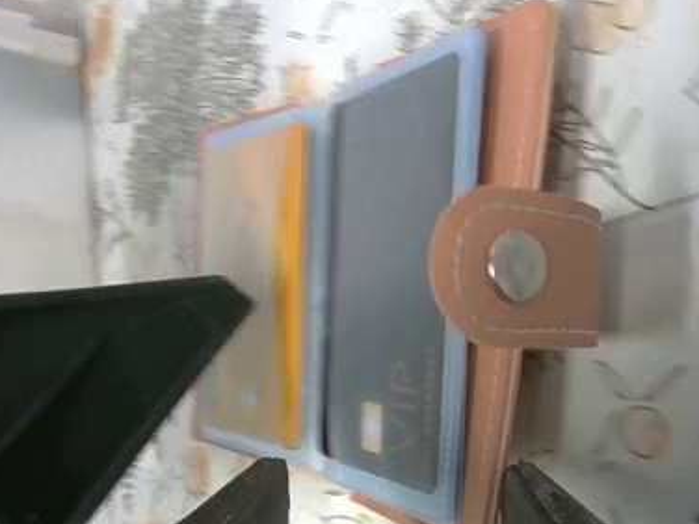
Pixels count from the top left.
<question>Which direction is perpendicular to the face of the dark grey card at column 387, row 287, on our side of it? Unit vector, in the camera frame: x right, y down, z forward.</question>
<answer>[-0.84, -0.08, -0.54]</answer>
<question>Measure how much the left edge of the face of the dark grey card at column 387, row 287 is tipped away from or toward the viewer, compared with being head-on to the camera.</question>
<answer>Away from the viewer by 54 deg.</answer>
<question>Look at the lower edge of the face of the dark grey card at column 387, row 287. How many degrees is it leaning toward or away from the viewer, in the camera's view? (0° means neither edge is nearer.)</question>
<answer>Toward the viewer by 6 deg.</answer>
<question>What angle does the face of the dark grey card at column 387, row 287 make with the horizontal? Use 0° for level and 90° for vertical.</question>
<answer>2 deg.</answer>
